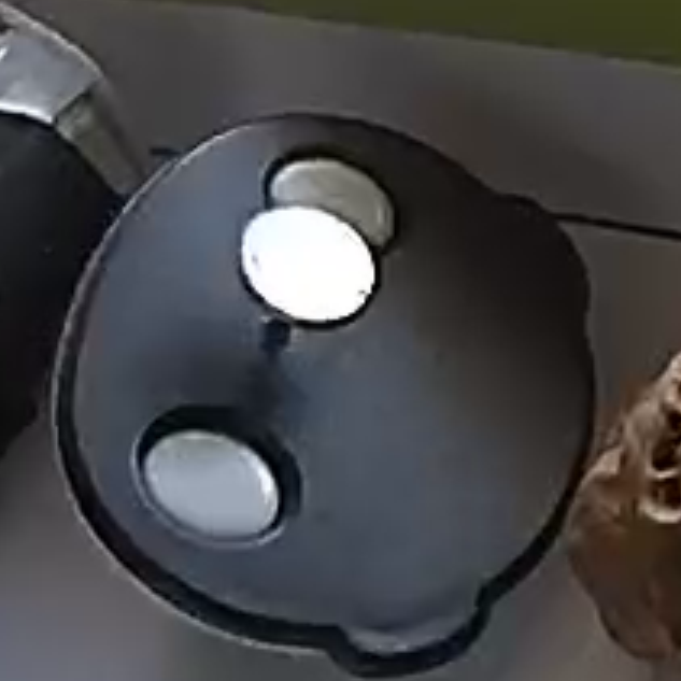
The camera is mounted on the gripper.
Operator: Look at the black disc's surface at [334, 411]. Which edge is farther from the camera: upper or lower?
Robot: Upper
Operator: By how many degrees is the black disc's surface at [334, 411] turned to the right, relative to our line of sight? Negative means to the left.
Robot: 11
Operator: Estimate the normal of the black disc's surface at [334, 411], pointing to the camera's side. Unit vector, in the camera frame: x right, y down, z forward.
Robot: [0.18, -0.48, -0.86]
